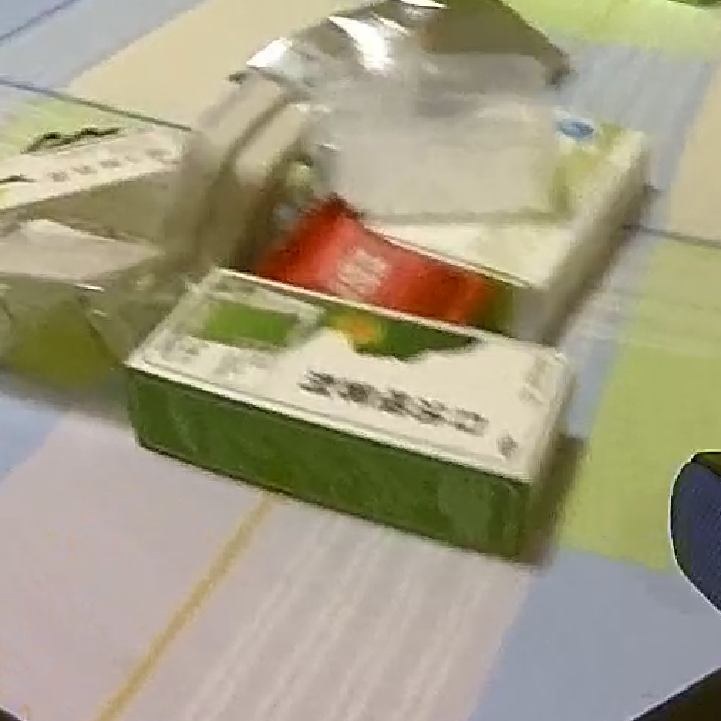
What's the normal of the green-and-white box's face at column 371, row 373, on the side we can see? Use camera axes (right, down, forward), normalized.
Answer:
[-0.05, -0.70, -0.71]
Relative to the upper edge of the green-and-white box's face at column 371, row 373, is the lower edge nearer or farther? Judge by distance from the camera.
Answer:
Nearer
